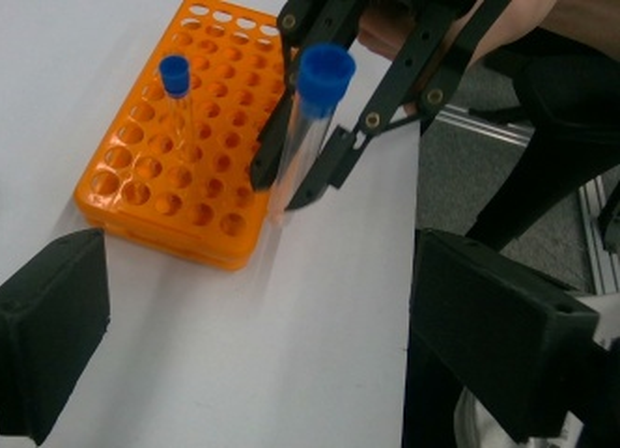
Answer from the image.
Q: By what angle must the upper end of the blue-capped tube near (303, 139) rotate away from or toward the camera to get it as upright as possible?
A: turn it 6° away from the camera
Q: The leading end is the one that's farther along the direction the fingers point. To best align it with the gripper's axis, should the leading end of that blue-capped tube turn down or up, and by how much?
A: turn it 42° up
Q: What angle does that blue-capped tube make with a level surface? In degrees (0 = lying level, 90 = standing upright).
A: 83°
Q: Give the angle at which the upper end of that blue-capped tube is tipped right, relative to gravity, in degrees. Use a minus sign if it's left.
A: -3
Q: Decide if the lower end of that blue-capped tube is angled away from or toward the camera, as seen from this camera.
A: away from the camera
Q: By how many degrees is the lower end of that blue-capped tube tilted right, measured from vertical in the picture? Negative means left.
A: -19
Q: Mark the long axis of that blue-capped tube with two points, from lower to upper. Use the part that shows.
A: (274, 224) and (335, 45)
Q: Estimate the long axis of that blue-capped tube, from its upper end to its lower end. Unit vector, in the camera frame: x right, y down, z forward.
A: (-0.21, 0.39, 0.90)
